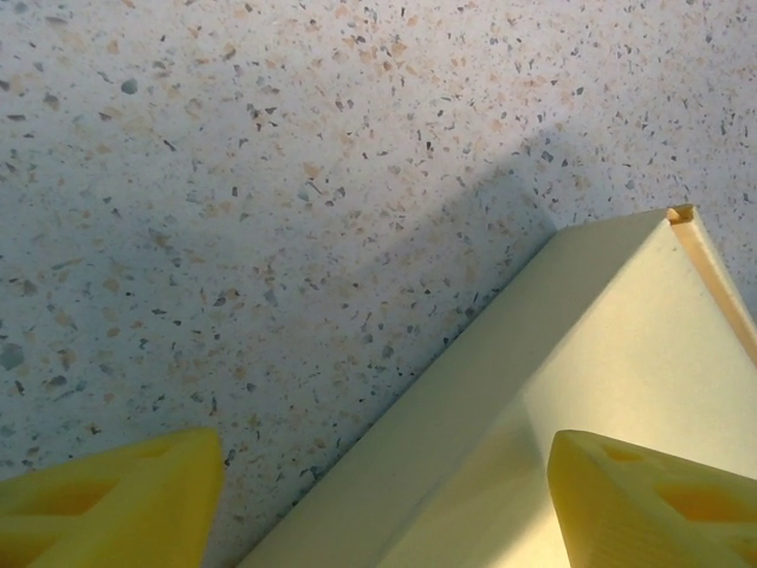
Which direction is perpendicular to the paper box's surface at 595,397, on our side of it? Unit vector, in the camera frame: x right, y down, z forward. [0.39, 0.01, -0.92]
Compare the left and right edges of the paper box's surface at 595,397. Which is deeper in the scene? right
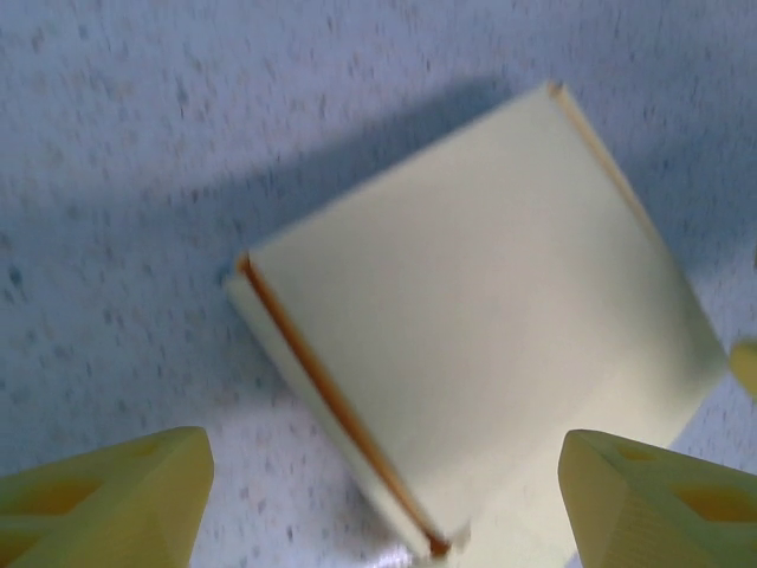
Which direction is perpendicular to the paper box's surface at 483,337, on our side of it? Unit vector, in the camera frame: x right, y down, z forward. [0.31, -0.20, -0.93]
